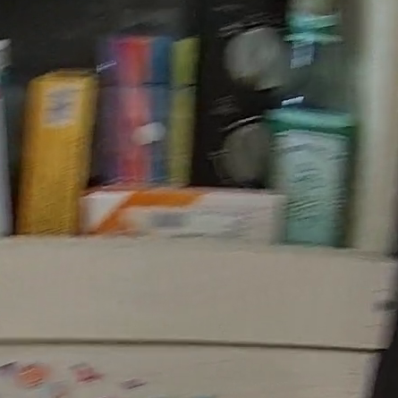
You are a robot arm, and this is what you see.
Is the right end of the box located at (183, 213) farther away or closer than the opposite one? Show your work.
Ends: right (285, 219); left (80, 211)
Axis, left to right (right, down, forward): (0.97, 0.03, 0.24)
Result: farther away
